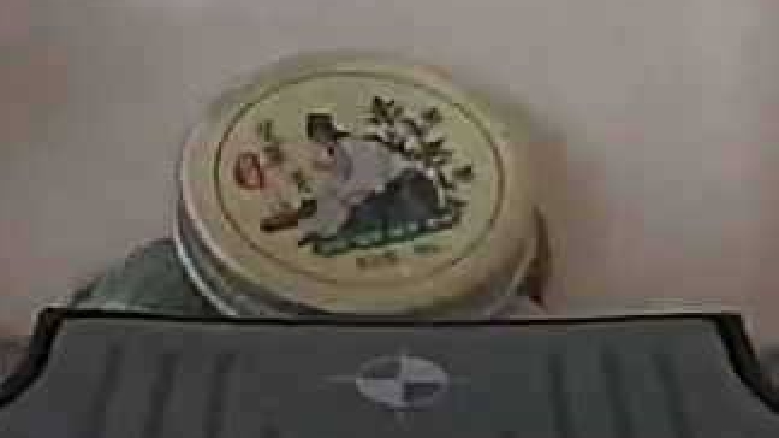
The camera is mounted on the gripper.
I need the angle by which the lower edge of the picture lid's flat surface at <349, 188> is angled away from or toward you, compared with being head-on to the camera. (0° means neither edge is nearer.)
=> toward by 37°
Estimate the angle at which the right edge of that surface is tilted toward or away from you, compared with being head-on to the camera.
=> away by 3°
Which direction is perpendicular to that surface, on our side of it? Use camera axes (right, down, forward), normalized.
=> (0.06, -0.59, -0.80)
